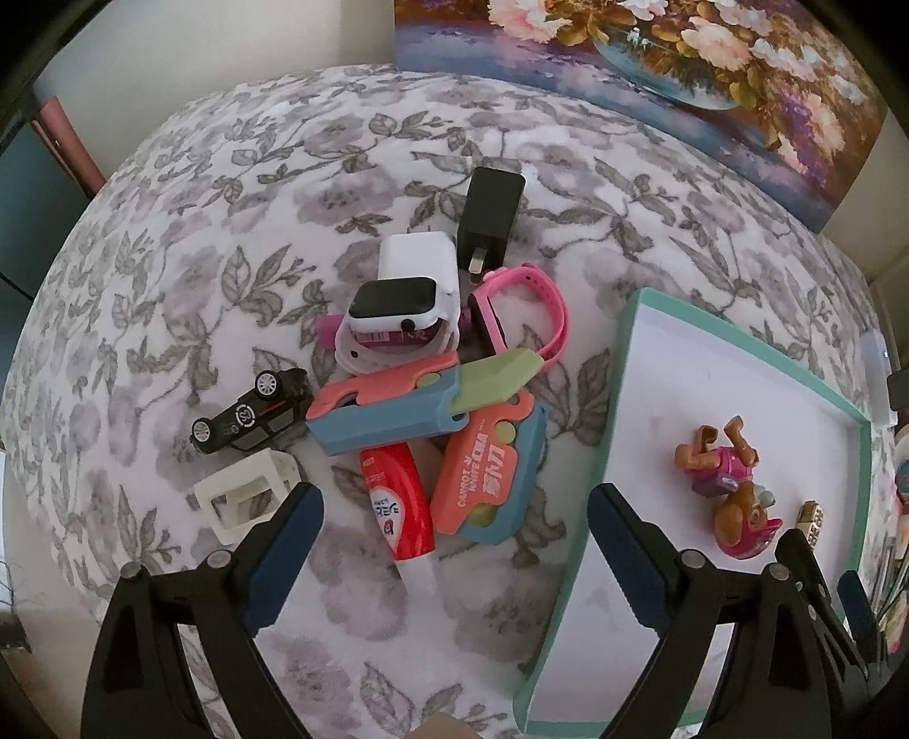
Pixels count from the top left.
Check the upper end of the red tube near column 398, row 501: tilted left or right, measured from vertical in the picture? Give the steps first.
Ends: upper column 380, row 444; lower column 417, row 557
Result: Left
